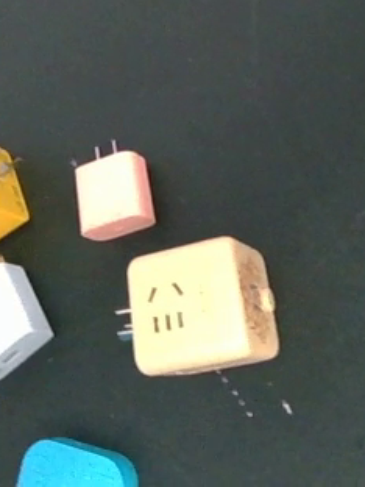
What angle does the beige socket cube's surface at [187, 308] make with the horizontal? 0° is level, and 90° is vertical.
1°
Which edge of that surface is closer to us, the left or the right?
the right edge
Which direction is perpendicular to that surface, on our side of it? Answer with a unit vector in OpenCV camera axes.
(-0.40, -0.16, -0.90)
